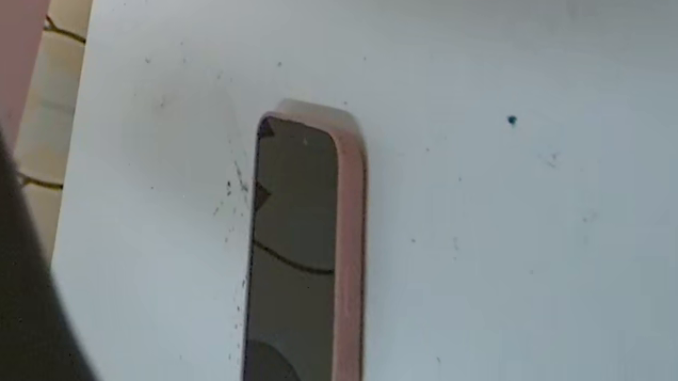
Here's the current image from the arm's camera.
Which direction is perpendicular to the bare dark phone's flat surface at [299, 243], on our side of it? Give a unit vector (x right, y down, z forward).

x=-0.83, y=-0.12, z=-0.55

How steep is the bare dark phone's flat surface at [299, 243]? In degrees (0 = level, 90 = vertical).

1°

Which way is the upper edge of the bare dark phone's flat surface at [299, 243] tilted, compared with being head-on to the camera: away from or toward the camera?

away

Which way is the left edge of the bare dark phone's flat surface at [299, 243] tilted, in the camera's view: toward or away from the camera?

away

